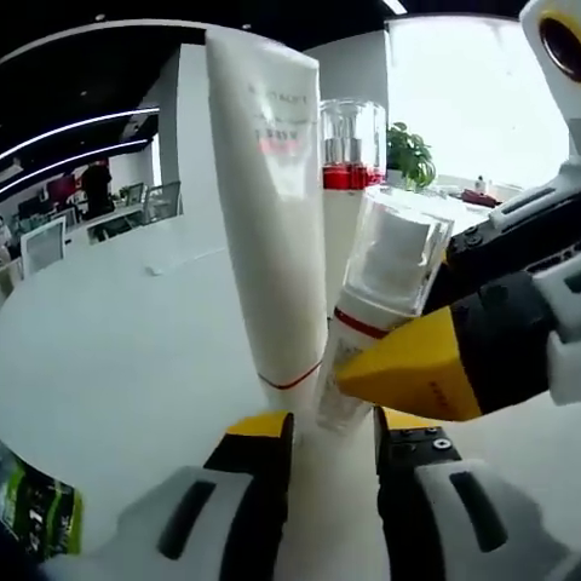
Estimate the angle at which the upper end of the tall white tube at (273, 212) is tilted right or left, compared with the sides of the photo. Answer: left by 5 degrees
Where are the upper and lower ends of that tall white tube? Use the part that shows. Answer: (265, 21) and (299, 409)
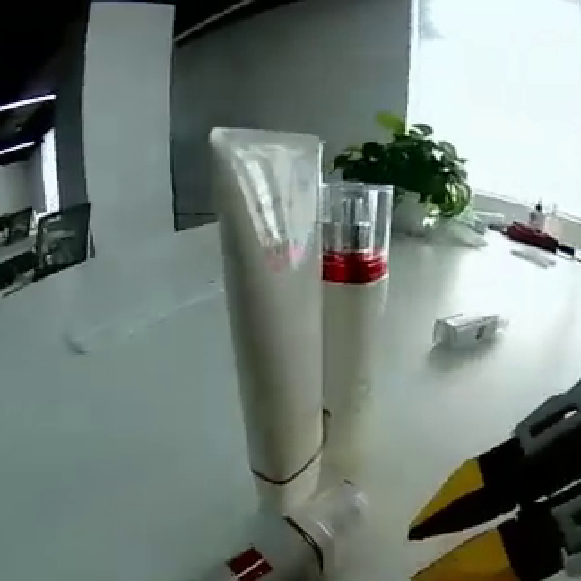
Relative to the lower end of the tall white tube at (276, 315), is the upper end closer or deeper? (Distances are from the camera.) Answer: closer
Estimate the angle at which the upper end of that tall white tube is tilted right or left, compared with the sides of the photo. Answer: left by 5 degrees
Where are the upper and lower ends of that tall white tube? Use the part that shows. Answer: (264, 124) and (296, 509)
